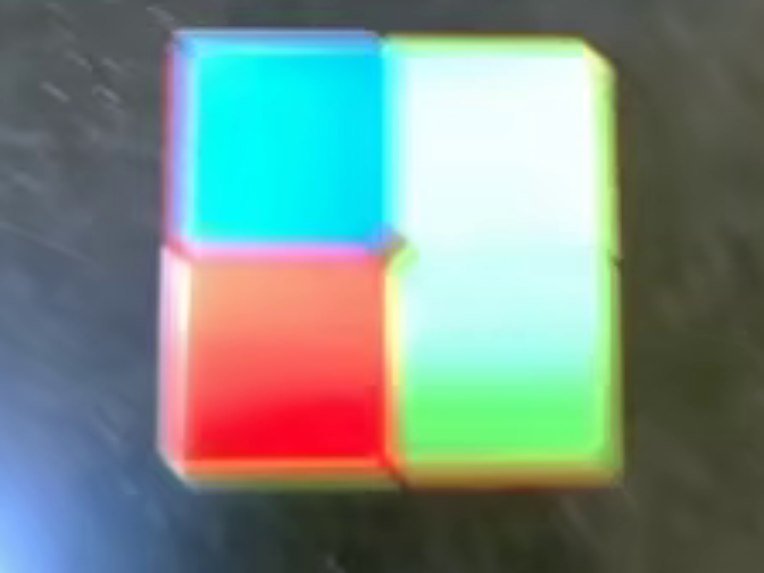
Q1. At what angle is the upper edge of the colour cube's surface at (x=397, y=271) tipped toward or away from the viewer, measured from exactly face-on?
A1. away from the viewer by 6 degrees

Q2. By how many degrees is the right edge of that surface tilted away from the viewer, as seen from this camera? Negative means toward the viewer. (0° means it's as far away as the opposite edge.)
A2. 4

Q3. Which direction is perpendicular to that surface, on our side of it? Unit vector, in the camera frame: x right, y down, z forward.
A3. x=0.05, y=-0.09, z=-0.99

